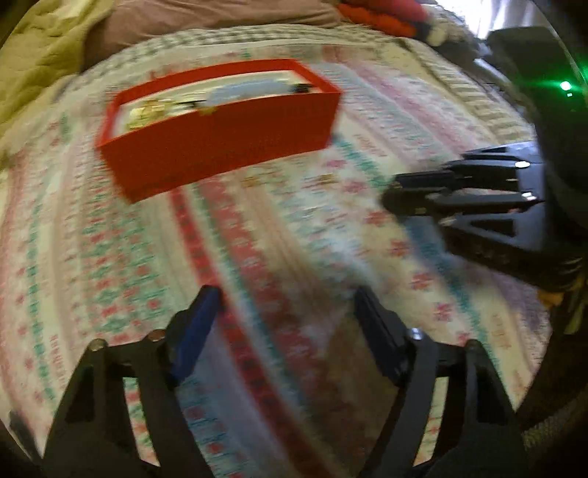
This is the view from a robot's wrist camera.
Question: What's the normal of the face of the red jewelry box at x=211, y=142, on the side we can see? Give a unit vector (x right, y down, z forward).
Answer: x=0.44, y=0.80, z=-0.41

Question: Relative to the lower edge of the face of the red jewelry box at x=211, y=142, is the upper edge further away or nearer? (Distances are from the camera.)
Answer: nearer

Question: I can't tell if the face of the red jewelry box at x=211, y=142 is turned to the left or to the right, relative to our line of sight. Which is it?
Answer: to the right

